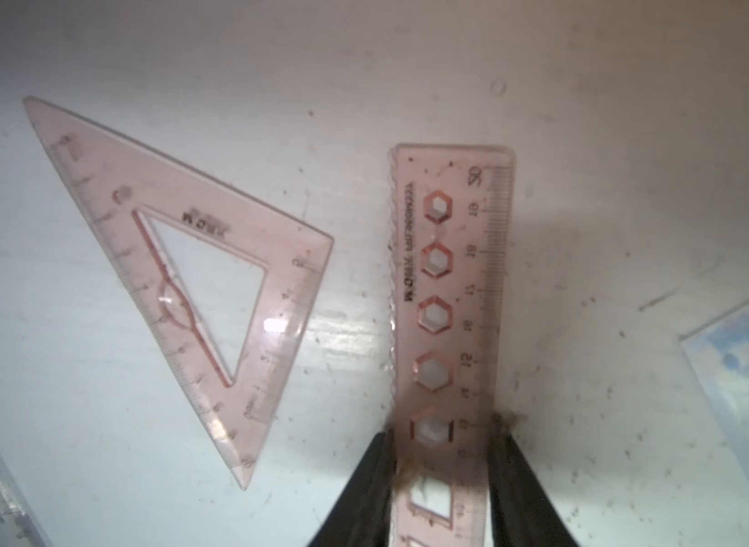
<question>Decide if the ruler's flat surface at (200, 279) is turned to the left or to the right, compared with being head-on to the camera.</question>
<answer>Left</answer>
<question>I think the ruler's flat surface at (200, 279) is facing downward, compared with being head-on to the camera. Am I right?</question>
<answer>Yes</answer>
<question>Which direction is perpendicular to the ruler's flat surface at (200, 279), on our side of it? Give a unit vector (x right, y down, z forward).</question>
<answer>(-0.25, 0.22, -0.94)</answer>
